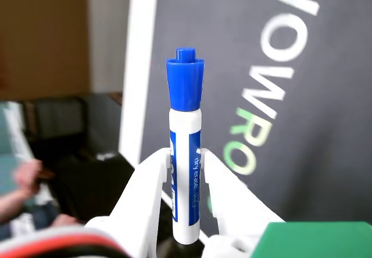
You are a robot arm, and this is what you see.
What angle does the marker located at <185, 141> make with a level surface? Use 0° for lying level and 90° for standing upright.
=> 6 deg.
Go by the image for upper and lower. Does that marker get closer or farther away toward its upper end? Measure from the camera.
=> Closer.
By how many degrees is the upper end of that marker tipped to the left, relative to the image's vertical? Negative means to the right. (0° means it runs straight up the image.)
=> -1
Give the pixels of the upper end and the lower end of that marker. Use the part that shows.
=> <186, 48> and <184, 244>
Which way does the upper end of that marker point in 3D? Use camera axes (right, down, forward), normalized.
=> [0.01, -0.91, -0.42]
